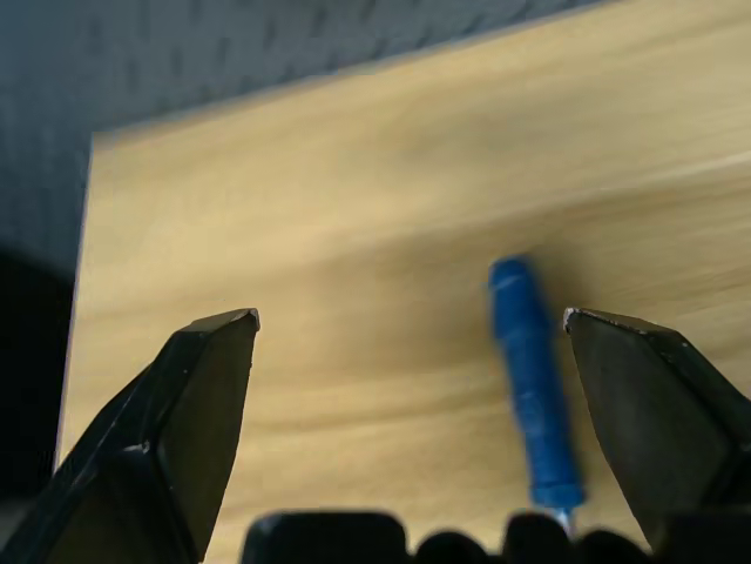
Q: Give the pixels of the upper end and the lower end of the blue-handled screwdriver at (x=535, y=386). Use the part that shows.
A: (x=508, y=258) and (x=565, y=534)
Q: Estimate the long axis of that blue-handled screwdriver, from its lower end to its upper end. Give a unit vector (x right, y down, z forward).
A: (-0.11, -0.94, 0.32)
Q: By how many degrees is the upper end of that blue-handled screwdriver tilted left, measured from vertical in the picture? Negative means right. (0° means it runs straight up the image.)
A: 12
